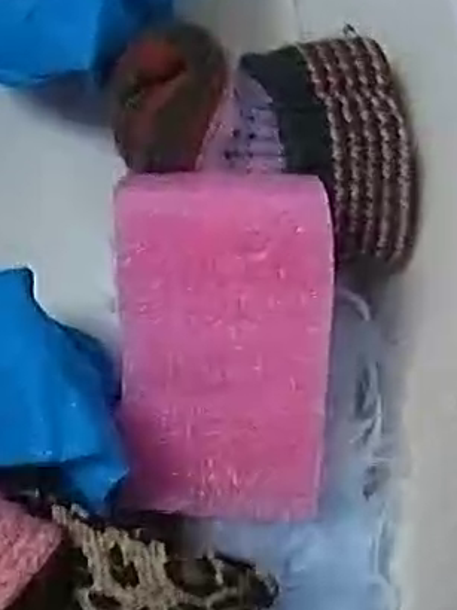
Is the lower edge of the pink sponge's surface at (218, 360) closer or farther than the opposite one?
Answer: Farther
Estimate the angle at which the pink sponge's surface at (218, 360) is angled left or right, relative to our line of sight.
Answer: 5° right
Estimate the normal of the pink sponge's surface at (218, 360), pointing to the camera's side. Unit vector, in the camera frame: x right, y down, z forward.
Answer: [0.09, 0.30, -0.95]
